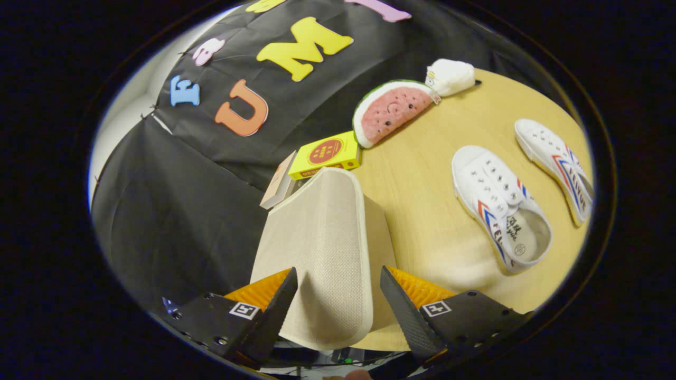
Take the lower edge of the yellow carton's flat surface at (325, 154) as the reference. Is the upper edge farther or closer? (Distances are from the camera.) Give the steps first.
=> Normal (right, down, forward): x=-0.45, y=-0.53, z=-0.72
Result: farther
